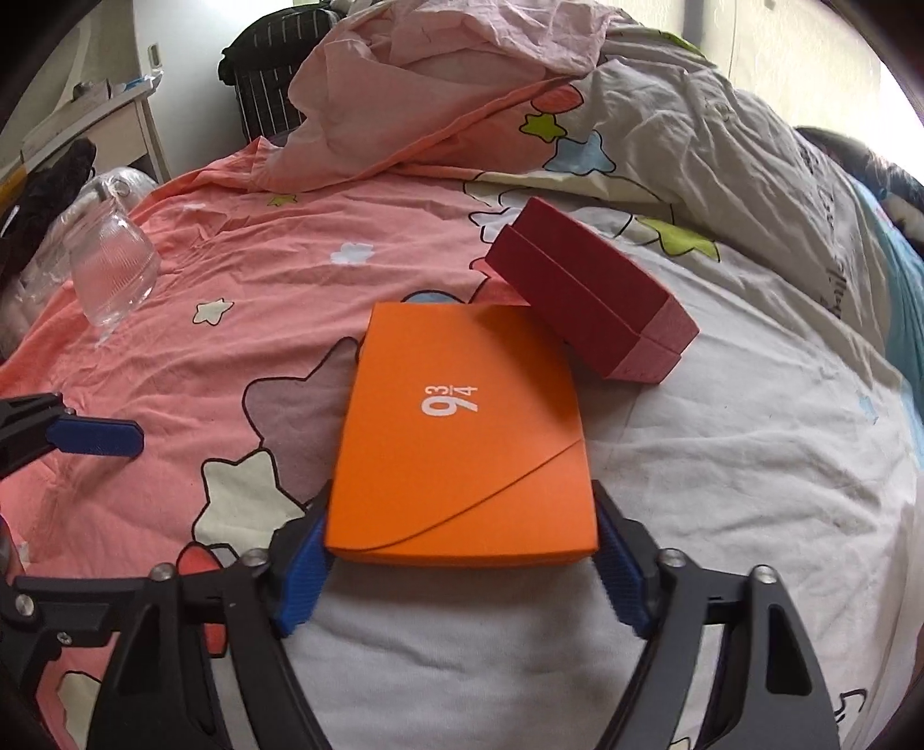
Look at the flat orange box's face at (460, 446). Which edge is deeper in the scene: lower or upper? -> The upper edge.
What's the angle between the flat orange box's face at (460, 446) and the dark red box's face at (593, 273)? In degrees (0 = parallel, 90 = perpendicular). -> 53 degrees.
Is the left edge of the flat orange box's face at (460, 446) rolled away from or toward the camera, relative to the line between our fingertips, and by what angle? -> 0 degrees.
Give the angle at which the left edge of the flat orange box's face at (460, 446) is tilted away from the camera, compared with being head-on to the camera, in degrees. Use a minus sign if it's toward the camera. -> 0
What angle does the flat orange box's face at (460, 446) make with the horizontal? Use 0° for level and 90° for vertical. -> 2 degrees.
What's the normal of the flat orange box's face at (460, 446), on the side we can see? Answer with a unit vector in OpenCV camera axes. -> x=0.00, y=-0.63, z=-0.78
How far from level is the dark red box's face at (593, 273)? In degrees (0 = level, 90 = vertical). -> 51 degrees.
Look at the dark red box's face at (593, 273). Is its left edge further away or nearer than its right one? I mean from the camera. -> Further away.
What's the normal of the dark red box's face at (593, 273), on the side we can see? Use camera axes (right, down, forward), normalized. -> x=-0.68, y=-0.05, z=-0.74
